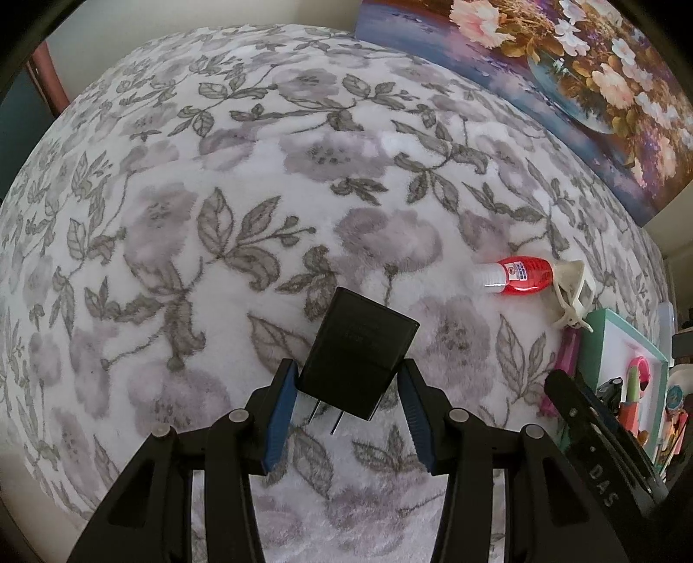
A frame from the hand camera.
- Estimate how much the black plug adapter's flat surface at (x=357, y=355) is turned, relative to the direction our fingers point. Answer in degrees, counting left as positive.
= 2
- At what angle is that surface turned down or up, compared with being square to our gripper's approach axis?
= 18 degrees up
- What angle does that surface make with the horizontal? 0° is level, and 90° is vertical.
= 13 degrees
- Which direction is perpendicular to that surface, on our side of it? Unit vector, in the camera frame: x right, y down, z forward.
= (-0.01, -0.11, -0.99)
